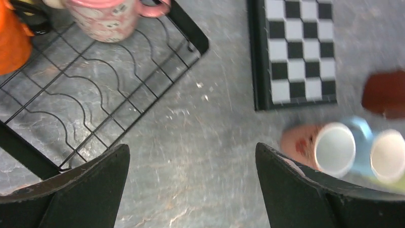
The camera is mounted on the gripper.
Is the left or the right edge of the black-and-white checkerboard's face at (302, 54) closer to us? Left
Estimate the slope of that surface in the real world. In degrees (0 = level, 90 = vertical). 0°
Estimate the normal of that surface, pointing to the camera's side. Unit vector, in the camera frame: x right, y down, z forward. x=0.29, y=0.00, z=-0.96
